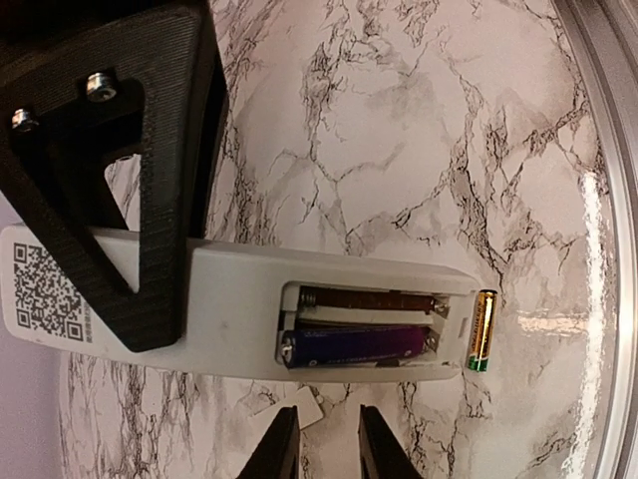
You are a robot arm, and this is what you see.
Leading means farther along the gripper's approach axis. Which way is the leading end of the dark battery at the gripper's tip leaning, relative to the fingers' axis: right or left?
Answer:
Right.
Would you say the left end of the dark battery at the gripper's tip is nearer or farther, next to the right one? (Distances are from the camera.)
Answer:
Nearer.
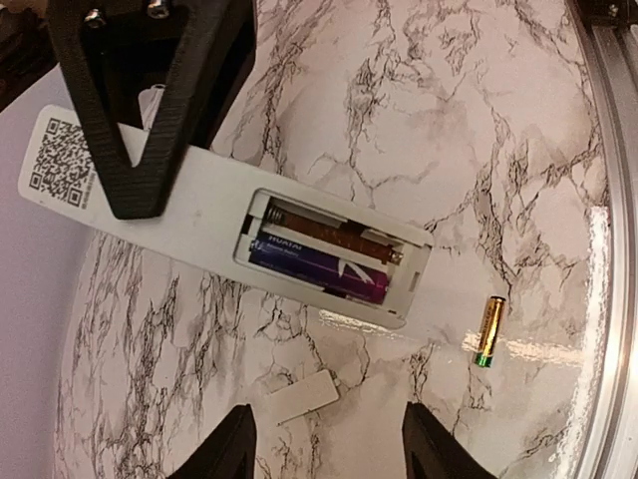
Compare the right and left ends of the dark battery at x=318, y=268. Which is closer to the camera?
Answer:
Left.
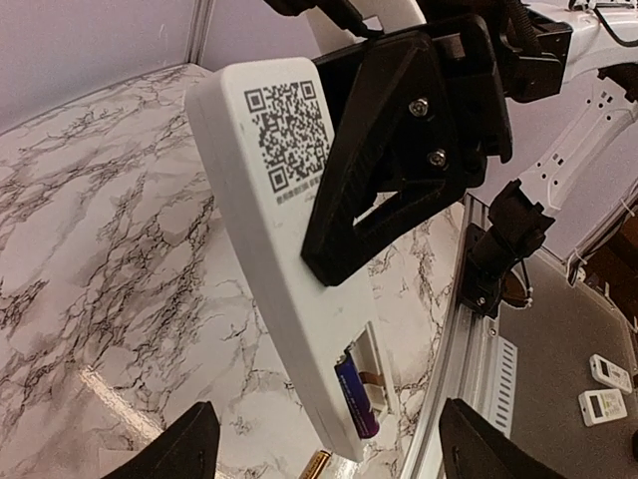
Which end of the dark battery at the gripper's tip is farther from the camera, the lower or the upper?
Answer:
Lower.
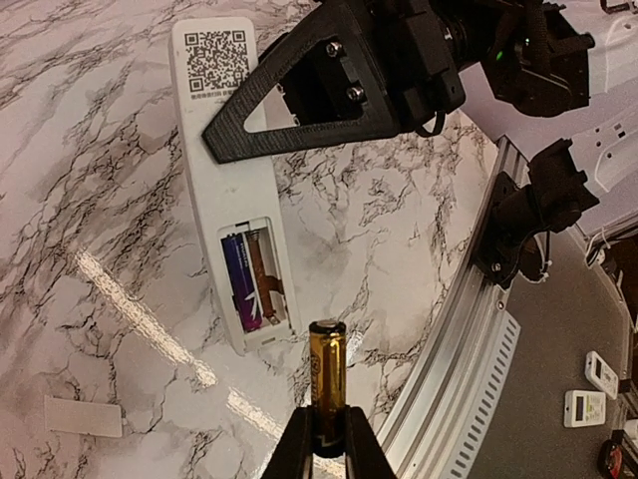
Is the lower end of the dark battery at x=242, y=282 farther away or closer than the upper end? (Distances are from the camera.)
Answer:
Farther away.
